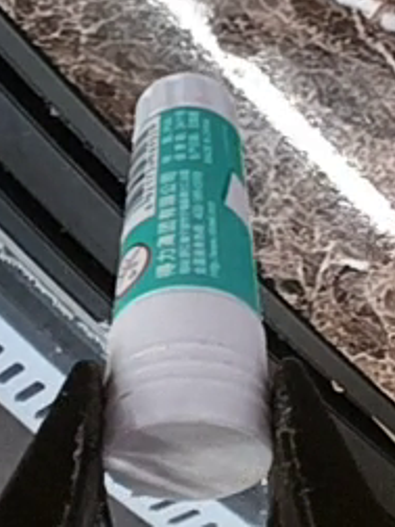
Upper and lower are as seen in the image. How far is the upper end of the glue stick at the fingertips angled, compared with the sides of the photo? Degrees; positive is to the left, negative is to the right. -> -1
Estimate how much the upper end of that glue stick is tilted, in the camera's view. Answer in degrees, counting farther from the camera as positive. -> 47
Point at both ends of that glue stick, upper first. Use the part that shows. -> (190,74) and (184,499)
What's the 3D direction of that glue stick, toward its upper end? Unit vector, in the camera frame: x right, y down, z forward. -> x=0.00, y=-0.72, z=0.70
